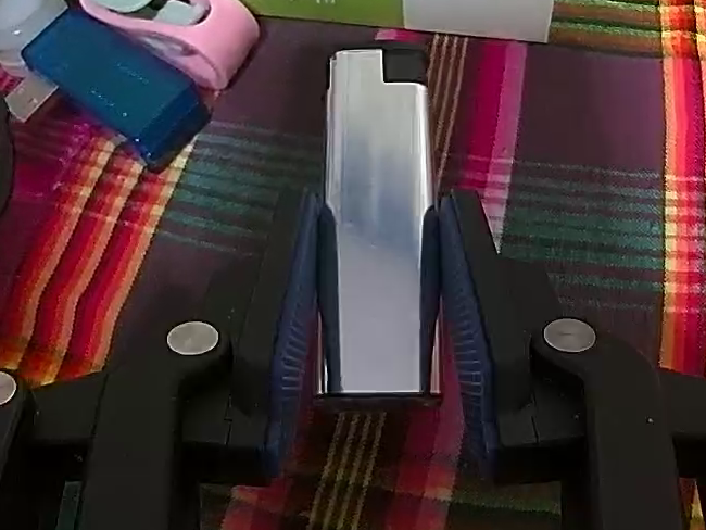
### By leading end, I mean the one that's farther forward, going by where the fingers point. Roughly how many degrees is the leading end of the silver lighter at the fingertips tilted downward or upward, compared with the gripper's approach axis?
40° up

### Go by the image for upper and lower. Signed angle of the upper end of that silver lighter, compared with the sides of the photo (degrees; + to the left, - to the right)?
0

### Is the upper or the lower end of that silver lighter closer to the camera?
lower

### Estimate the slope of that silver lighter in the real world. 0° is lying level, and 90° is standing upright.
6°

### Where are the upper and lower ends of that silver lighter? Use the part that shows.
column 380, row 45 and column 378, row 408

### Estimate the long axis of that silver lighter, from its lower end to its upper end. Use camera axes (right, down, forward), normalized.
x=0.02, y=-0.96, z=0.27

